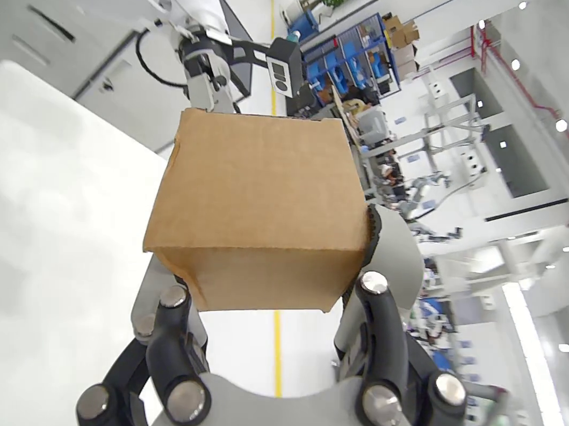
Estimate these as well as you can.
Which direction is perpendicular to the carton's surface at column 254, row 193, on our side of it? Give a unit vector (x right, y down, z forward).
x=0.08, y=-0.59, z=-0.80
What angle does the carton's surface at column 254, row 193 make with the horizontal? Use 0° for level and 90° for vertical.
54 deg
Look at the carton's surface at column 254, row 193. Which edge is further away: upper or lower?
upper
